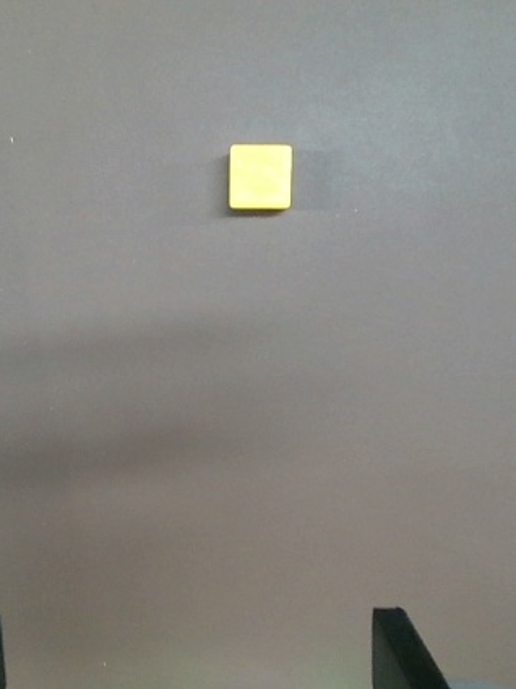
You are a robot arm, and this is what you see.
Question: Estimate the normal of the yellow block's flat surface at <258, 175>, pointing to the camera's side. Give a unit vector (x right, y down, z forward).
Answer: [-0.02, 0.16, -0.99]

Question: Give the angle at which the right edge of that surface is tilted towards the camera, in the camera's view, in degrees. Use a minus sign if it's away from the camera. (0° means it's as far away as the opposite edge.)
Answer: 1

